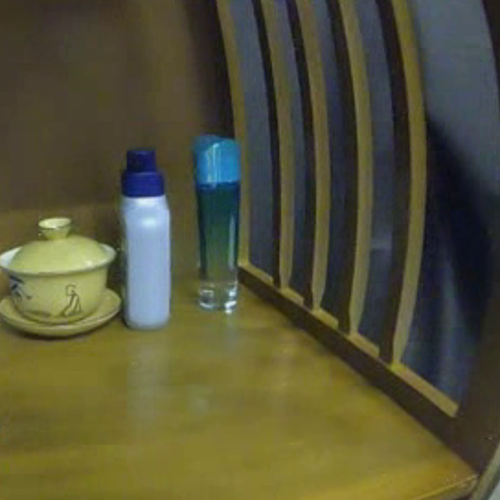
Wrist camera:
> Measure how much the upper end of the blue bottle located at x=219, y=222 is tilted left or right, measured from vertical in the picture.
0 degrees
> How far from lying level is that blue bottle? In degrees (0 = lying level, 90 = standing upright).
88 degrees
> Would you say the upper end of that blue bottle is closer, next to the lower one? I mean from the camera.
yes
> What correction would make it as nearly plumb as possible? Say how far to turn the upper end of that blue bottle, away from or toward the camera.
turn it 2 degrees away from the camera
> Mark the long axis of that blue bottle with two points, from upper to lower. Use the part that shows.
x=216, y=135 and x=215, y=310
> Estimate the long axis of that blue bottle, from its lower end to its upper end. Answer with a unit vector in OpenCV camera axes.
x=0.05, y=-0.95, z=-0.29
